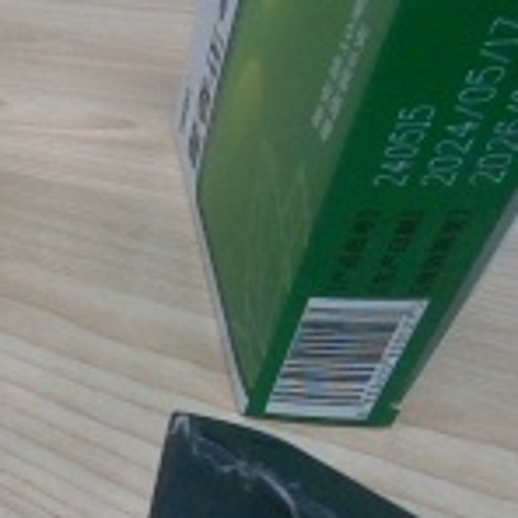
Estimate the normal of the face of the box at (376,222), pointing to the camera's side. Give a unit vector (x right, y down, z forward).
(0.14, 0.56, -0.81)

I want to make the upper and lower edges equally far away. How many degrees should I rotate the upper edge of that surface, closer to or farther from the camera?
Turn it 33 degrees farther from the camera

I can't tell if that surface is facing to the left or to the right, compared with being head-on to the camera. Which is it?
Right

